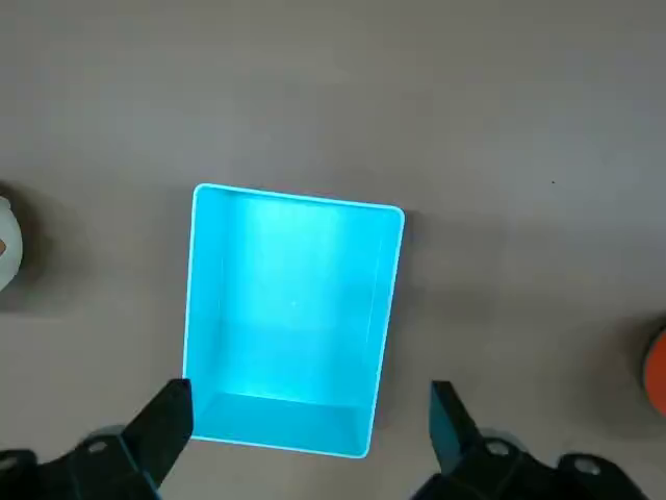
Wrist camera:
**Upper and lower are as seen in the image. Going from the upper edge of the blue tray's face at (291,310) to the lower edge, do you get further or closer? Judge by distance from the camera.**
Further

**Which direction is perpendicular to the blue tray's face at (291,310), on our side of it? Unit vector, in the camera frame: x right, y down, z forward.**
x=-0.02, y=0.15, z=-0.99

